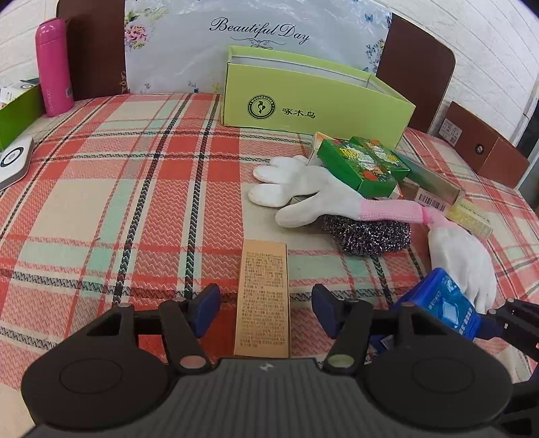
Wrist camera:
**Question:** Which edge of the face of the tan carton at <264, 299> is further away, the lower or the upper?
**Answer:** Upper.

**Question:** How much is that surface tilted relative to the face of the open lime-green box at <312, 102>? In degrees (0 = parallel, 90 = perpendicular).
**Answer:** 89 degrees.

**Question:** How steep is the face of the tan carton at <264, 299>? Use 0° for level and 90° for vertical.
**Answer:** 5 degrees.

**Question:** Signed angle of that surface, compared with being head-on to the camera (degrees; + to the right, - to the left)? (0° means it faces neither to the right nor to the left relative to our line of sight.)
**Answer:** 6

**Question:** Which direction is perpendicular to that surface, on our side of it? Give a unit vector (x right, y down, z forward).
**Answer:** (0.11, -0.65, -0.76)

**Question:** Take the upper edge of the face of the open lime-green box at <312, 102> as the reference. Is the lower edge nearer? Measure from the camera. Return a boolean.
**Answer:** False

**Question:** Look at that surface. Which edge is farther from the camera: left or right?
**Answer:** Right.

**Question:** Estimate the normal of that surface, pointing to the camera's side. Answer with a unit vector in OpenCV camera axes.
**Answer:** (0.12, 0.76, -0.64)

